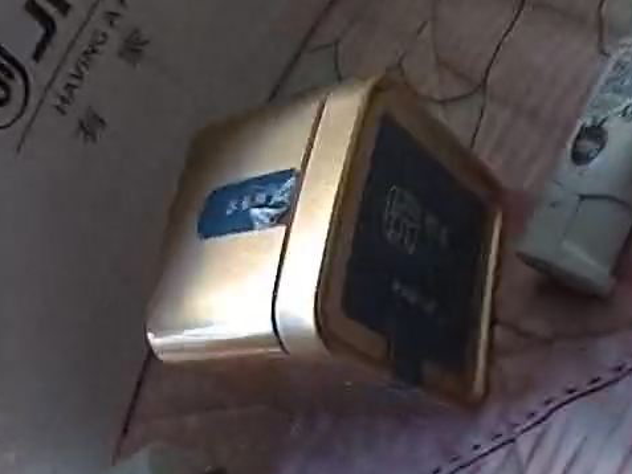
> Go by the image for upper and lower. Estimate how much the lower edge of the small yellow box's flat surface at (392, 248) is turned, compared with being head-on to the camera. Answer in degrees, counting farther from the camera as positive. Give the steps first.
Normal (right, down, forward): [0.68, -0.09, -0.73]
Result: -7
